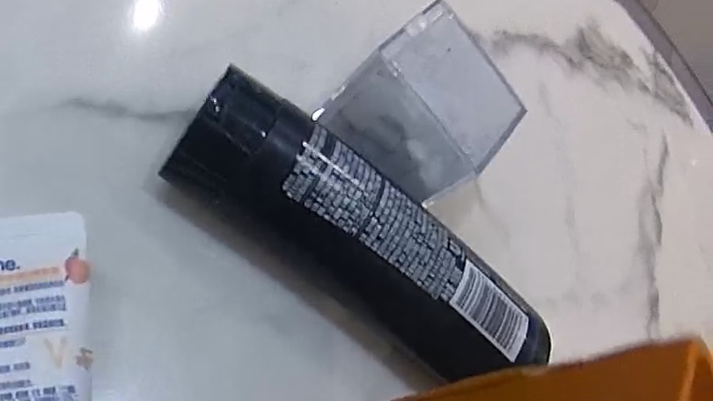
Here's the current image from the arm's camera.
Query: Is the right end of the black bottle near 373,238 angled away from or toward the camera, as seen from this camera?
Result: away from the camera
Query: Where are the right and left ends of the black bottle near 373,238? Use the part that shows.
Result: 527,389 and 201,103
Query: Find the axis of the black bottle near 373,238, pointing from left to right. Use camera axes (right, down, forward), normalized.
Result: (0.76, 0.61, 0.23)
